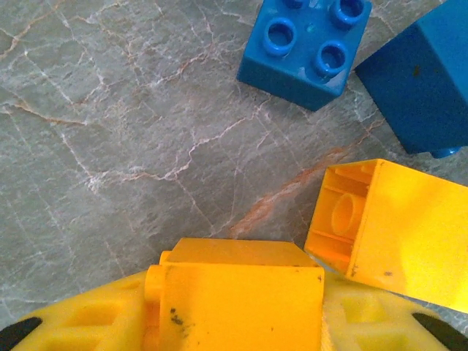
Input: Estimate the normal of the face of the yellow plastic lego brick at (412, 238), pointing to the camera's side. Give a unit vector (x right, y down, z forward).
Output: [0.10, -0.04, -0.99]
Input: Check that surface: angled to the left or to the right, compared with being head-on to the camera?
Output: Right.
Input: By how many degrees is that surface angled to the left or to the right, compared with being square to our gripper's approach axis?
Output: Right by 7 degrees.
